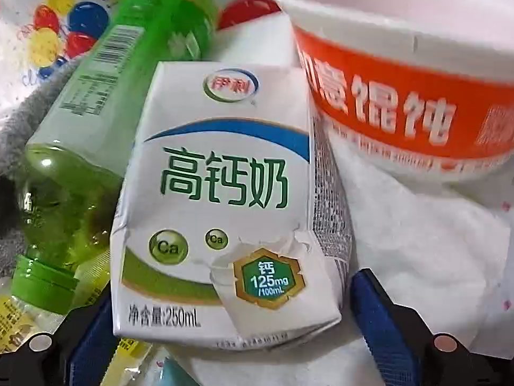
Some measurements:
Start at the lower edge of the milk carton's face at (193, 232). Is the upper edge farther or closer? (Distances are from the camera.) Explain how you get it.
Normal (right, down, forward): x=0.18, y=-0.45, z=-0.87
Result: Farther.

